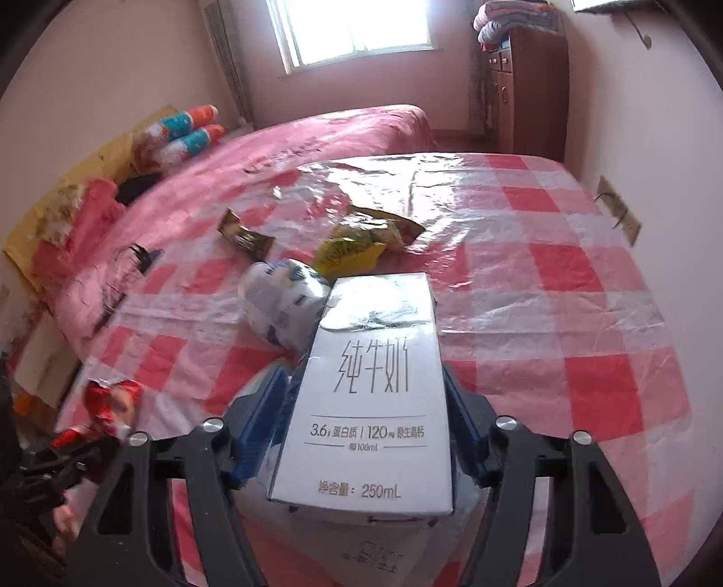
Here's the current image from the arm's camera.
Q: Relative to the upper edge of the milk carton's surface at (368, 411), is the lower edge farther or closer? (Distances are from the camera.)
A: Closer.
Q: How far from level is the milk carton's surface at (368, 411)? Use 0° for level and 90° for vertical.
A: 12 deg.
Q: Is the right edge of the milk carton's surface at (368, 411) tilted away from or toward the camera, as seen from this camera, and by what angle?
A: 8 deg toward.
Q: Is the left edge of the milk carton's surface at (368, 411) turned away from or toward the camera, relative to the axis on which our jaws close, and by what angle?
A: 8 deg away.
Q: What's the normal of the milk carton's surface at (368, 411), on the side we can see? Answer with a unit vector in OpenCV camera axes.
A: [-0.14, -0.82, -0.56]
